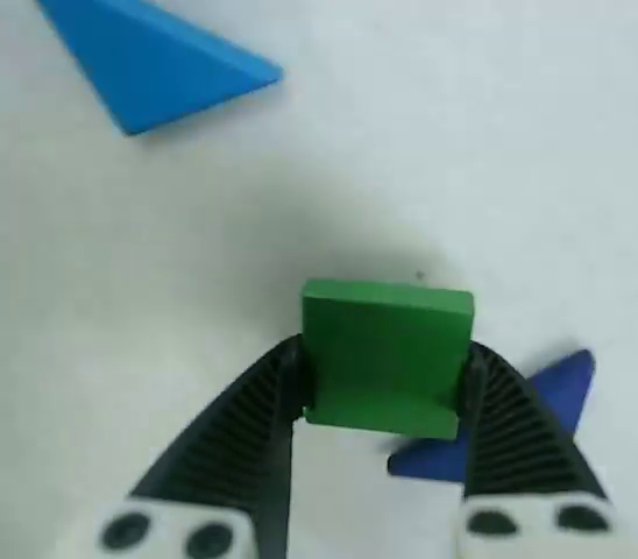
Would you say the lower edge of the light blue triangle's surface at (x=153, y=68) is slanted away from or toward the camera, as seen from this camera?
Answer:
Away
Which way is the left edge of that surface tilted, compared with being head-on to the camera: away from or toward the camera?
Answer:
Away
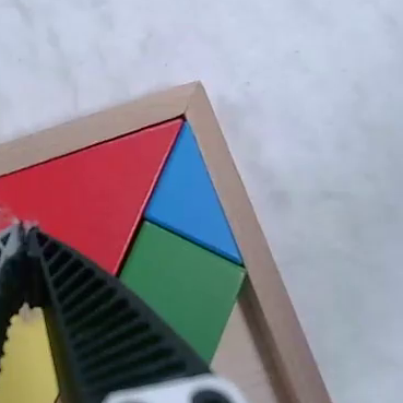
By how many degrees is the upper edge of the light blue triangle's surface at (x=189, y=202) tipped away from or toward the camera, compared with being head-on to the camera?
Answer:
8 degrees away
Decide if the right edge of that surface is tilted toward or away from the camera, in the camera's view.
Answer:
Away
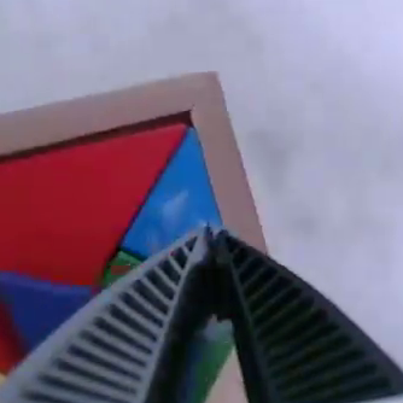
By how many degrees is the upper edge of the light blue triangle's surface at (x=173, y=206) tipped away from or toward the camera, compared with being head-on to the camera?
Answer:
5 degrees away
